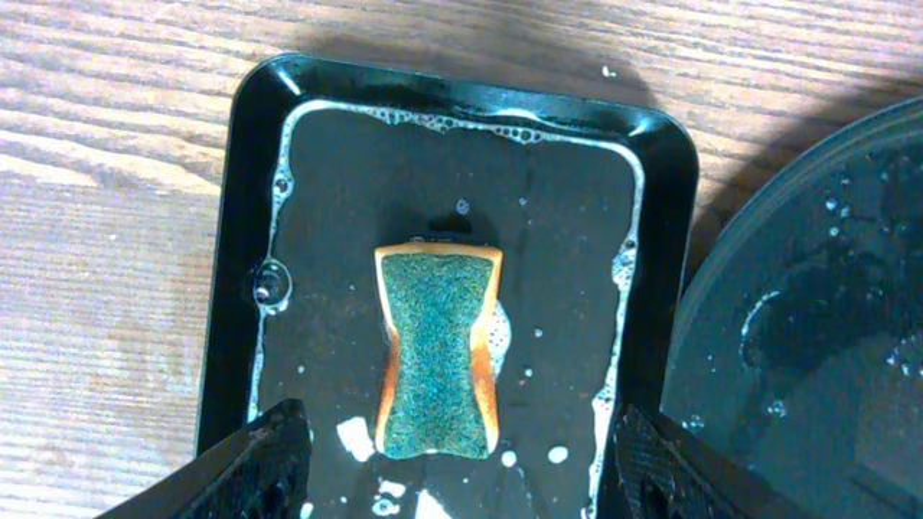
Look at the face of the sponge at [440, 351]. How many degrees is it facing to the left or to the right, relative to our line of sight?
1 degree right
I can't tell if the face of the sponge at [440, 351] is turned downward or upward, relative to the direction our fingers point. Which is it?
up
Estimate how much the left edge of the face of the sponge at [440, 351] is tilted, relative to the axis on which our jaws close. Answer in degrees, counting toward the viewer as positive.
4
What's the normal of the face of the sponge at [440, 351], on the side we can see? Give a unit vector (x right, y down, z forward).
(0.06, 0.03, -1.00)
